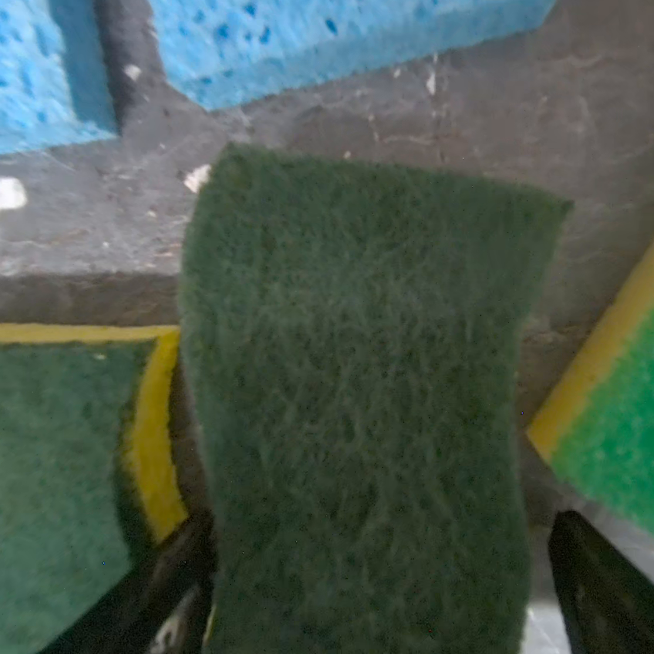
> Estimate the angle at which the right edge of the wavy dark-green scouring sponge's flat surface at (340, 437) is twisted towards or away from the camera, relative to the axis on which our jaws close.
Towards by 5 degrees.
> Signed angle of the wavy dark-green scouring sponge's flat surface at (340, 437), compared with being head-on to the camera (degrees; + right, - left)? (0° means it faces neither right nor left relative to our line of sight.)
-12
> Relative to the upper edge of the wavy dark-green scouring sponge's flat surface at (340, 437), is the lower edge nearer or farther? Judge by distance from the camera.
Farther.
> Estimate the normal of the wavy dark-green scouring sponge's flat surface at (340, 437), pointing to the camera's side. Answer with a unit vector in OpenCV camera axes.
x=-0.23, y=0.17, z=-0.96
